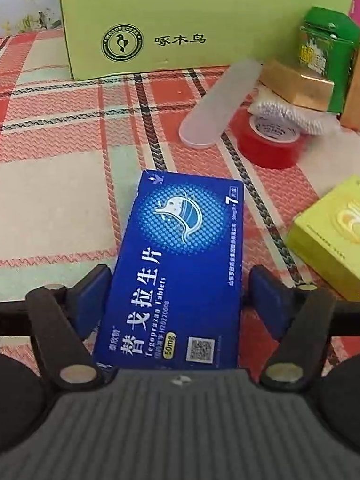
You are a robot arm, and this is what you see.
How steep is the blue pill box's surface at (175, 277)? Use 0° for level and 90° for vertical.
1°.
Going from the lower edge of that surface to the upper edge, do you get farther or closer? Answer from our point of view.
Farther.
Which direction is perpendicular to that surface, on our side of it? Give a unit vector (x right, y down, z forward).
[0.05, -0.54, -0.84]
